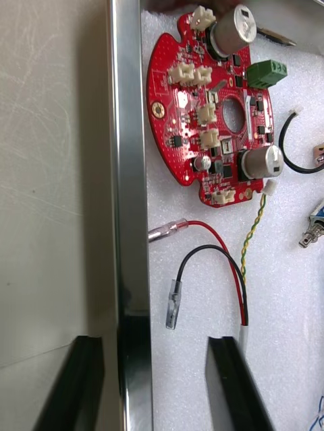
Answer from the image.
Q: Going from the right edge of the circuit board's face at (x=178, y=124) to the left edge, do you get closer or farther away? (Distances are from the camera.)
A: closer
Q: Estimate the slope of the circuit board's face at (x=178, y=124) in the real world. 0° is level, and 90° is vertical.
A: 1 degree
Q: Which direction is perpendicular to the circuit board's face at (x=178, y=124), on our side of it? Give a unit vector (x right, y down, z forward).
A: x=0.52, y=0.02, z=-0.85
